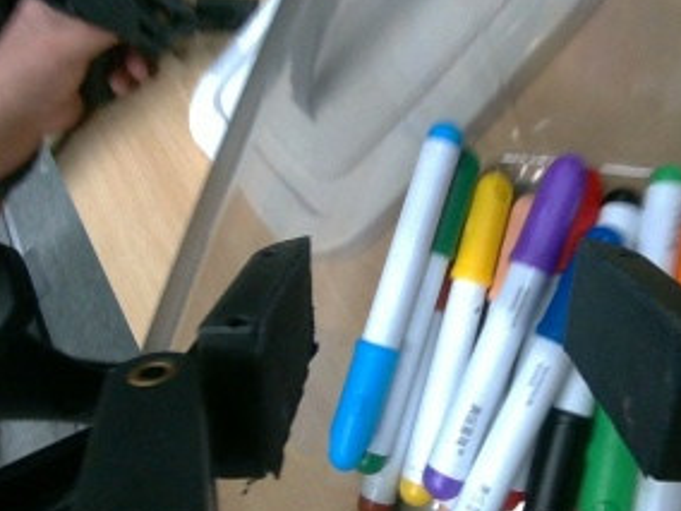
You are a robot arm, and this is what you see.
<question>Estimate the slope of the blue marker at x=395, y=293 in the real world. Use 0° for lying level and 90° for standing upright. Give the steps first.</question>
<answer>Ends: upper x=447, y=124; lower x=341, y=469
Axis, lower to upper (right, down, forward): [0.31, -0.93, 0.20]
Up: [-0.45, -0.29, -0.85]
Result: 3°</answer>
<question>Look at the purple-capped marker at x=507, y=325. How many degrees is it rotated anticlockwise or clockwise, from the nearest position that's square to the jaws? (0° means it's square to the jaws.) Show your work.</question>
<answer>Ends: upper x=576, y=156; lower x=435, y=496
Axis, lower to upper (right, down, forward): [0.40, -0.92, 0.02]
Fingers: [0.09, -0.31, 0.95]
Result: clockwise by 24°</answer>
